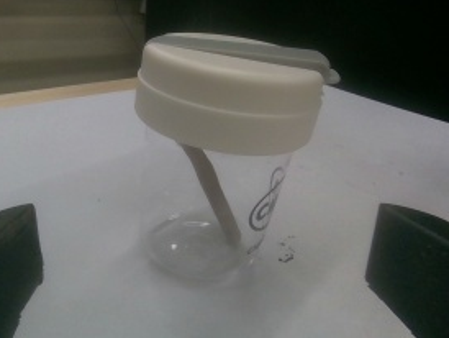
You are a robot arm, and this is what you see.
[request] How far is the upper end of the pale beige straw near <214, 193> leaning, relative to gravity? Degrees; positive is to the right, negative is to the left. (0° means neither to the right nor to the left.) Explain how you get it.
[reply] Ends: upper <190, 141>; lower <238, 246>
Axis, lower to upper (right, down, forward): x=-0.32, y=-0.77, z=-0.55
Up: x=0.19, y=-0.86, z=-0.47
Result: -29
